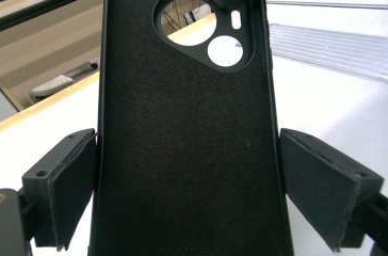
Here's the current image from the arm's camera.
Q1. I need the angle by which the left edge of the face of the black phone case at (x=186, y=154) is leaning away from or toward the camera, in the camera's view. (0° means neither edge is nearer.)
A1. toward by 4 degrees

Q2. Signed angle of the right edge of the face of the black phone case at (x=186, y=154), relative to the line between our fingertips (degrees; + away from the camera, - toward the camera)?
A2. -1

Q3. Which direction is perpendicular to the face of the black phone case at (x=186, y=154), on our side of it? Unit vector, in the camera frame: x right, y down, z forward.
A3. [0.11, -0.16, -0.98]

